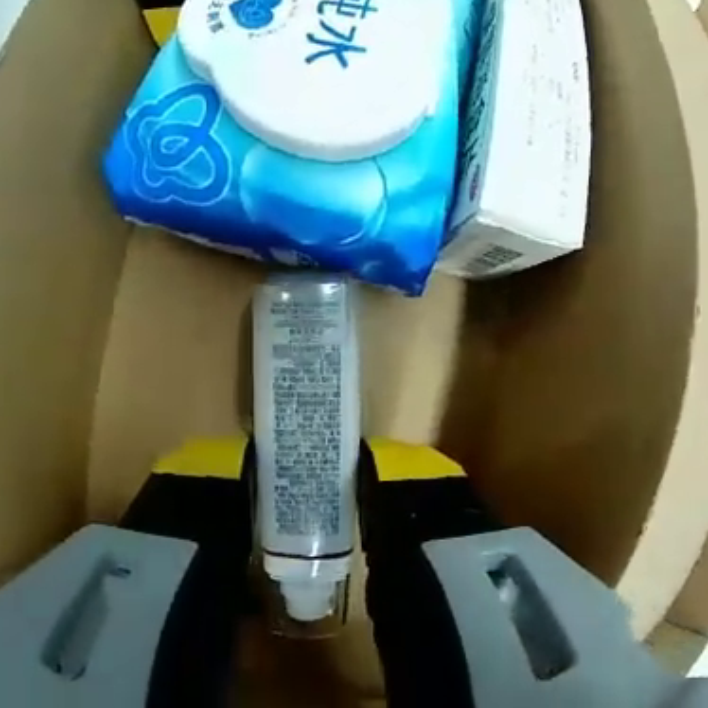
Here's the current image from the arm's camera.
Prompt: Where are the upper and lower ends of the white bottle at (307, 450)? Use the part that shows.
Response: (306, 273) and (305, 621)

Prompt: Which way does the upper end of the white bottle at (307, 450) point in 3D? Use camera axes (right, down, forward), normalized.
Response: [-0.01, -1.00, -0.09]

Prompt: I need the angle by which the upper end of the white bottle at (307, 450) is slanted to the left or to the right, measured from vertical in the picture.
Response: 0°

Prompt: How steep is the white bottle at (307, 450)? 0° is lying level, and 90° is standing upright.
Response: 2°

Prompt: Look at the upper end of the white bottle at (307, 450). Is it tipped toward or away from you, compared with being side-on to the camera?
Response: Toward

